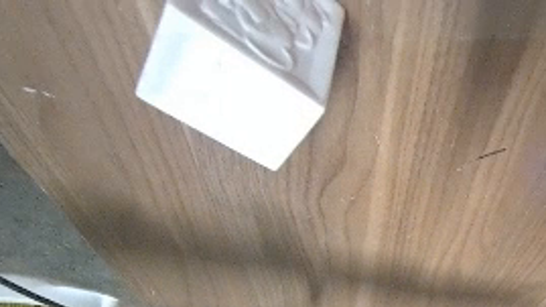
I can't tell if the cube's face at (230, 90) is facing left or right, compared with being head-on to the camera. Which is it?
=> left
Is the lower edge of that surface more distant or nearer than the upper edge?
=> more distant
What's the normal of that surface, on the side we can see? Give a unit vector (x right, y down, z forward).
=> [-0.21, 0.77, -0.61]
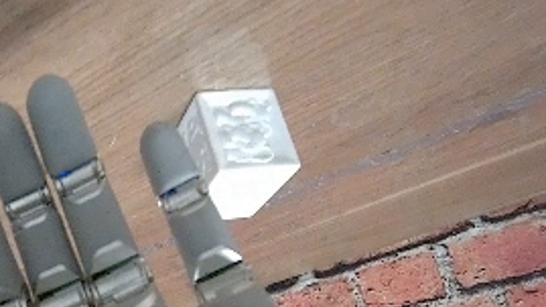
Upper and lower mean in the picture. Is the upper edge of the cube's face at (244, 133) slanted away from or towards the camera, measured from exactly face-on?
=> away
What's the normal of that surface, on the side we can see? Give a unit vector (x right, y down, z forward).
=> [0.47, -0.59, -0.65]
